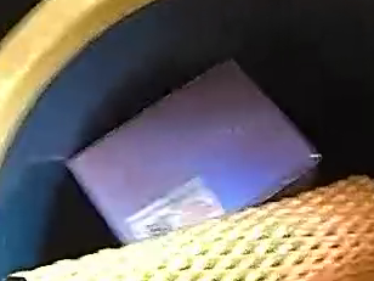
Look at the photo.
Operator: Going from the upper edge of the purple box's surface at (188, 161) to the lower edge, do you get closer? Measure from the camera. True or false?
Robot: True.
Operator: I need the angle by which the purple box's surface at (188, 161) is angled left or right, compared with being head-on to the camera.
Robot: Right by 1 deg.
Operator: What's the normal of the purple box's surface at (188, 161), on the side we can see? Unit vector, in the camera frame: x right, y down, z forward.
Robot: (0.01, -0.37, -0.93)
